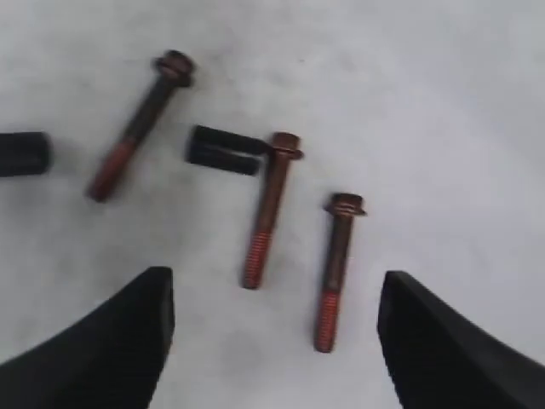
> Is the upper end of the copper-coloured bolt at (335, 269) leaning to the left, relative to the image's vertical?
nope
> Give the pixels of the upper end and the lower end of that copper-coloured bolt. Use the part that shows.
(347, 193) and (322, 352)
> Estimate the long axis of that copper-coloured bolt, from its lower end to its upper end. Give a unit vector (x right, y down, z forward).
[0.19, -0.97, 0.13]
